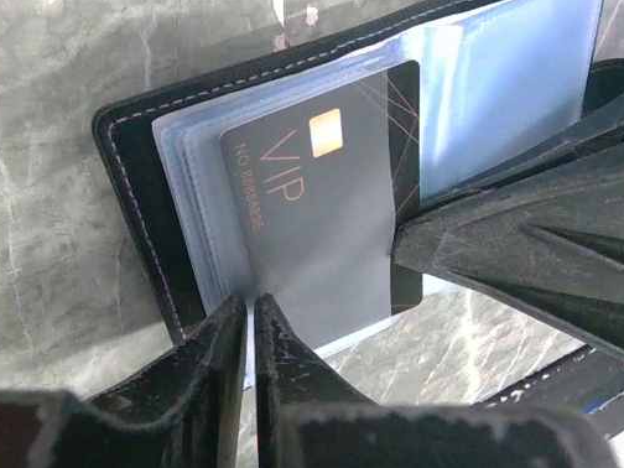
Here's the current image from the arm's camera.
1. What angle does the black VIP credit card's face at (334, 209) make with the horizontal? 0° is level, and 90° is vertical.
2°
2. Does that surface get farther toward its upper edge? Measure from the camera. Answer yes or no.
No
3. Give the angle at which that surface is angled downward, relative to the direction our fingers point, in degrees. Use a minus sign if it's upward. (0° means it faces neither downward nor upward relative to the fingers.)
-21
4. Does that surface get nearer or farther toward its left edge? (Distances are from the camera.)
Nearer
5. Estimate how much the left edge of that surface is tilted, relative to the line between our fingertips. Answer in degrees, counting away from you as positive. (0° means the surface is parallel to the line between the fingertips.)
-26
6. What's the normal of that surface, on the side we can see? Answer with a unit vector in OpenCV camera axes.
(0.50, 0.45, -0.74)
